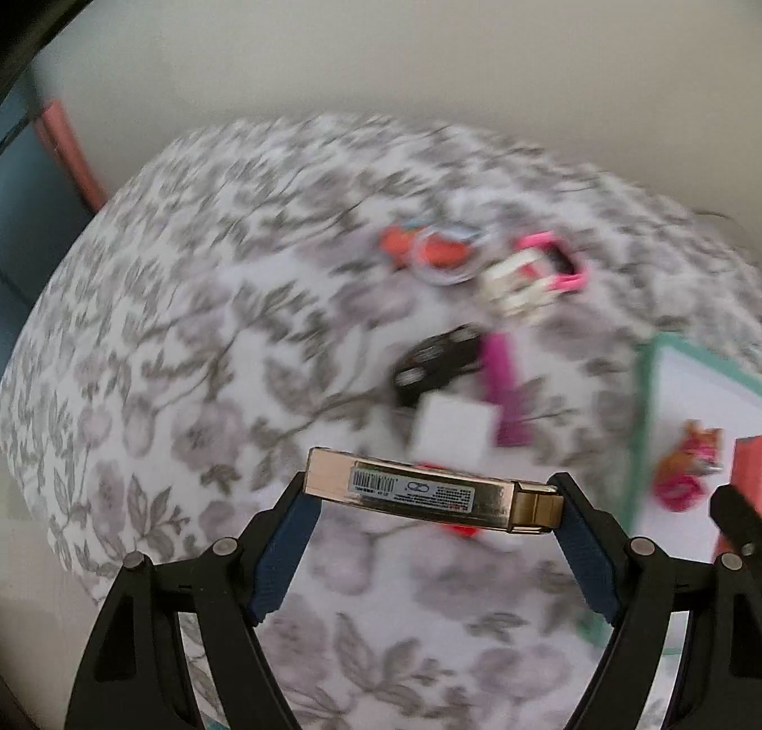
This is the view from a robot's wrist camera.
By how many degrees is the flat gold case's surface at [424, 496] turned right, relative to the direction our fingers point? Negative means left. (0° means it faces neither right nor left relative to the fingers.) -1
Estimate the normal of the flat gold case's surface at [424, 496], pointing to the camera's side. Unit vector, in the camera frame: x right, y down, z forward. [-0.14, -0.26, -0.95]
